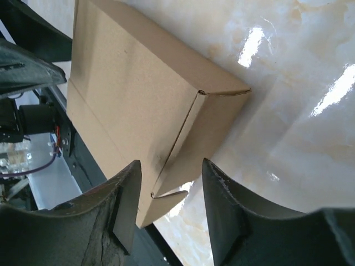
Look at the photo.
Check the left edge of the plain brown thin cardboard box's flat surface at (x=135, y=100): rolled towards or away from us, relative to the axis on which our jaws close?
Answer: away from us
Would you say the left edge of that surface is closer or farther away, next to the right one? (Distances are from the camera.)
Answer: farther away
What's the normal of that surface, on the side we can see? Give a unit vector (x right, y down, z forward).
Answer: x=-0.71, y=0.15, z=-0.69
